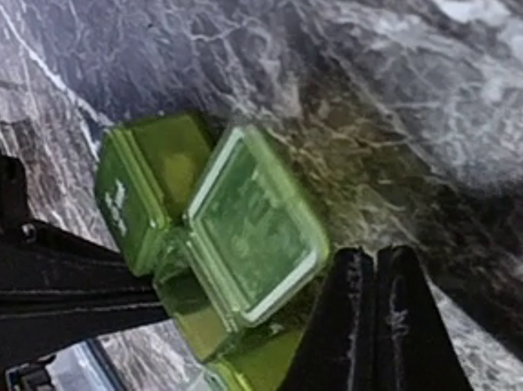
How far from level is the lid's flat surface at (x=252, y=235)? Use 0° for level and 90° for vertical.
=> 3 degrees
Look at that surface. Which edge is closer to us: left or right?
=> right
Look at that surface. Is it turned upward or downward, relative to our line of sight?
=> down
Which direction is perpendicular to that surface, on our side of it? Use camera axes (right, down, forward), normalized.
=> x=-0.81, y=0.31, z=-0.50
